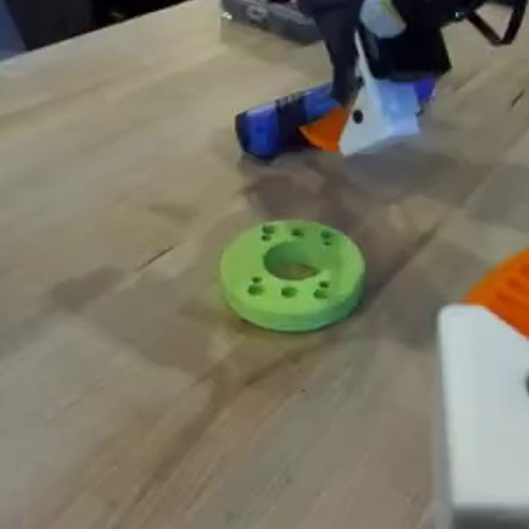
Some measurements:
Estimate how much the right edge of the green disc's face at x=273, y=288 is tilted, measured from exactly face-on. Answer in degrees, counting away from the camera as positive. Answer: -2
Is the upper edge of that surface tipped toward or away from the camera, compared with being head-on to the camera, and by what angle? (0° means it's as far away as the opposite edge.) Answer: away by 46°
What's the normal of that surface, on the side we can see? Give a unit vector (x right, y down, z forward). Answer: (-0.03, -0.75, -0.67)
